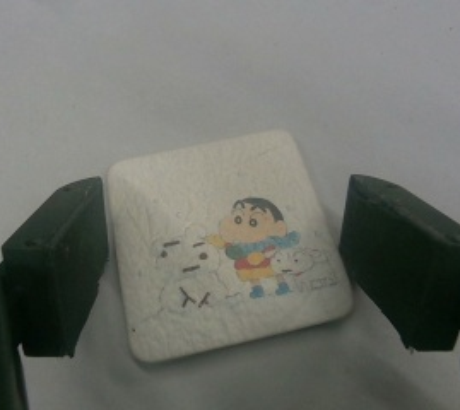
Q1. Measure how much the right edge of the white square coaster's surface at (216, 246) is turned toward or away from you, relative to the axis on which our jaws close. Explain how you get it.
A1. Normal (right, down, forward): x=0.06, y=-0.39, z=-0.92
Line between the fingertips: x=1.00, y=0.01, z=0.09
Result: Toward by 1°.

